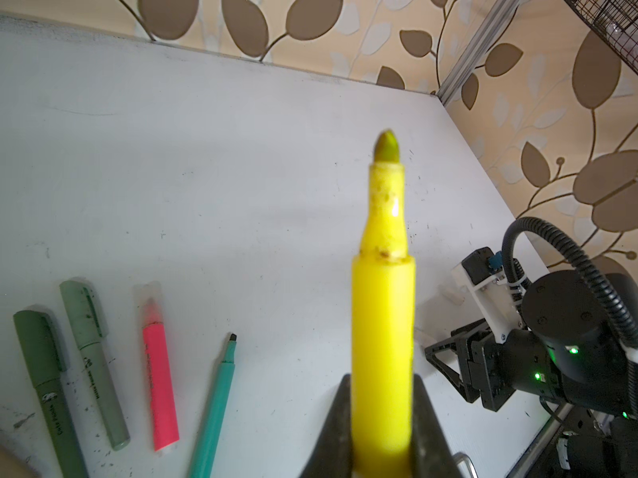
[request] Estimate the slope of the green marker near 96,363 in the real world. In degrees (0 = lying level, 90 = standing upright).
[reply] 2 degrees
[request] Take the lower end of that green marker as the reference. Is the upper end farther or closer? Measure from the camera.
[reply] farther
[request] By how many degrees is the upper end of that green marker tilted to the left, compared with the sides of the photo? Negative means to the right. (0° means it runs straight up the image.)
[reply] 16
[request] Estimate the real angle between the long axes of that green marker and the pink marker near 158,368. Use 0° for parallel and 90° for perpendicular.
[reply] 9 degrees
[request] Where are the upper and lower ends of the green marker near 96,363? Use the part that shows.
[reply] 72,279 and 121,448
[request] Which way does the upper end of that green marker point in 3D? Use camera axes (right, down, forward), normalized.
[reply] [-0.45, -0.84, 0.31]
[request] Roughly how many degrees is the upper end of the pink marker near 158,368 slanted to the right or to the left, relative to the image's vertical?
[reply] left by 8 degrees
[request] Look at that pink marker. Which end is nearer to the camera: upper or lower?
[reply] lower
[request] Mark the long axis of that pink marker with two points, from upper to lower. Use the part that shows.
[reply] 149,298 and 168,445
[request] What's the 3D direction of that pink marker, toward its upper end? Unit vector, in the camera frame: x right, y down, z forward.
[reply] [-0.33, -0.85, 0.41]
